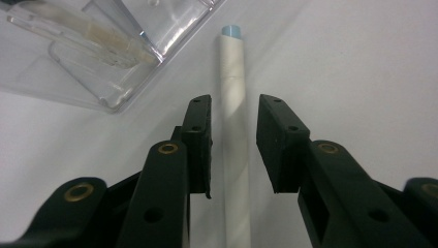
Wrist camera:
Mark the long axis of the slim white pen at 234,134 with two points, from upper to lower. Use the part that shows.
231,25 and 238,247
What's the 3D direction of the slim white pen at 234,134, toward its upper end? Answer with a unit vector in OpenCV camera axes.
(-0.03, -1.00, 0.03)
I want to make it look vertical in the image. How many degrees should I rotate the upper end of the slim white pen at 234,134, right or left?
Turn it 2° right
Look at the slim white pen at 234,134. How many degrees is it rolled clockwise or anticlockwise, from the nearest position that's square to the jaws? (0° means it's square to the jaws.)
2° anticlockwise
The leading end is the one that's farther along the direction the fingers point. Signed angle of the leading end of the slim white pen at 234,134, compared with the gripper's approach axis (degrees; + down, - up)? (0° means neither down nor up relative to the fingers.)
-71
